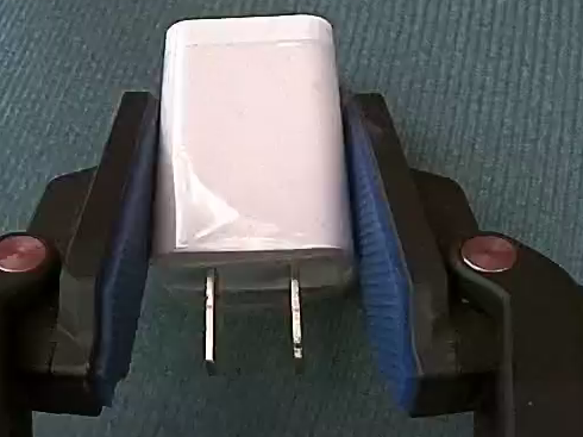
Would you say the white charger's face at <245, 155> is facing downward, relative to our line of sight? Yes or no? no
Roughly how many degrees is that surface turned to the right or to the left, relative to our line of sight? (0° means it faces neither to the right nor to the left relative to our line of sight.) left by 5°
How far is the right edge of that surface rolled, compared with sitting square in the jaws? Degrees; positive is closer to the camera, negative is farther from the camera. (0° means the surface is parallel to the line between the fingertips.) 4
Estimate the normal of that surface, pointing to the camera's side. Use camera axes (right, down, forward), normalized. [-0.02, -0.37, -0.93]
